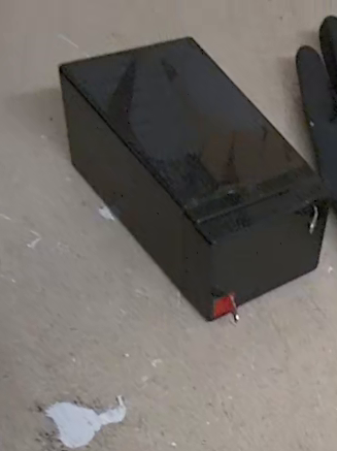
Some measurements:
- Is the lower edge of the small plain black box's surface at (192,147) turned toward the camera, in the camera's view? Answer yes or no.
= Yes.
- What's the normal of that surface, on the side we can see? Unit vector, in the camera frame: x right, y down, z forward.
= (0.05, -0.73, -0.68)
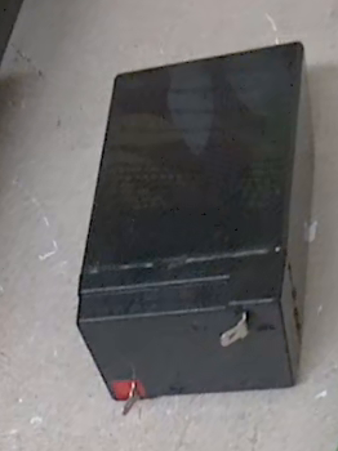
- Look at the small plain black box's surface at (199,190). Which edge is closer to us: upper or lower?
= The lower edge.
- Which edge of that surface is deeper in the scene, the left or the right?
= The left edge.
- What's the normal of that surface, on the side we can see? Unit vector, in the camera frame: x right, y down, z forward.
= (-0.24, -0.66, -0.71)
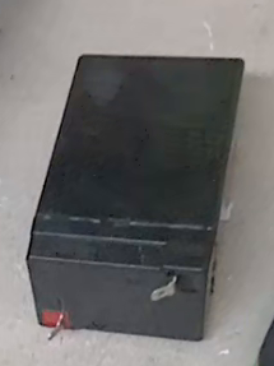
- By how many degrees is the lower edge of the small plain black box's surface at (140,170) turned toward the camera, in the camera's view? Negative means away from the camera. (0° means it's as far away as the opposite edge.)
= 42
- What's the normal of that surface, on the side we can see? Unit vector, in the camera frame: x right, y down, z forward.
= (-0.03, -0.66, -0.75)
